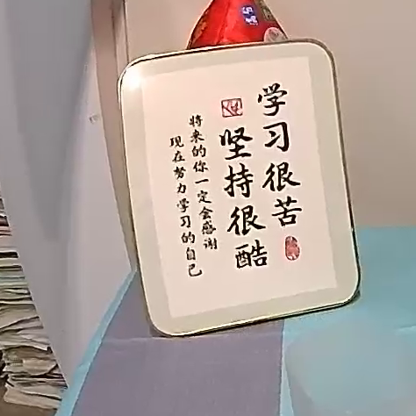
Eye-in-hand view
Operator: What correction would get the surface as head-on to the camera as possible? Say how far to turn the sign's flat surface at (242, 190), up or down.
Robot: Turn it 4° down.
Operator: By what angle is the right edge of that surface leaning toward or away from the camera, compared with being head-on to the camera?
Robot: 3° away.
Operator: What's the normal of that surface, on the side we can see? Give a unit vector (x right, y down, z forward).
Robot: [-0.01, -0.03, -1.00]
